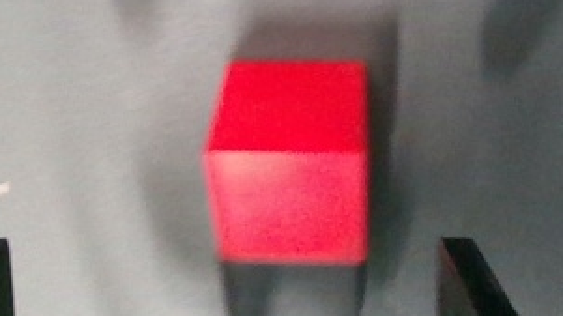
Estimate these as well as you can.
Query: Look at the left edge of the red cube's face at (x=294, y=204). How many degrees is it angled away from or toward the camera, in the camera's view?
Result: away by 8°
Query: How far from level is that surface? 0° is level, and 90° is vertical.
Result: 3°
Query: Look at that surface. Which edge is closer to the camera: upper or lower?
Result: upper
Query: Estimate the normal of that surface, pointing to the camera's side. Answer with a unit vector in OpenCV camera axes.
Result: (-0.11, 0.62, -0.77)
